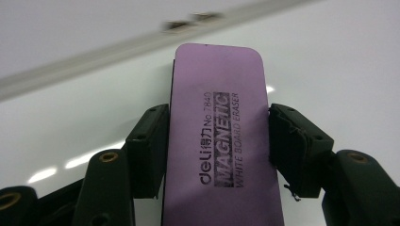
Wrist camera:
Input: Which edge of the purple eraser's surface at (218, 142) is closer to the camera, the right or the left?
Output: the left edge
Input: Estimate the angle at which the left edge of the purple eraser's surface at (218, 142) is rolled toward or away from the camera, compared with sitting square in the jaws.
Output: 6° toward the camera
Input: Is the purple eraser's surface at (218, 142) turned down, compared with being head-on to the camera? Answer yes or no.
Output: no
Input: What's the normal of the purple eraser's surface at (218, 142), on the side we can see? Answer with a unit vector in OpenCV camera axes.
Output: [0.10, -0.41, -0.91]
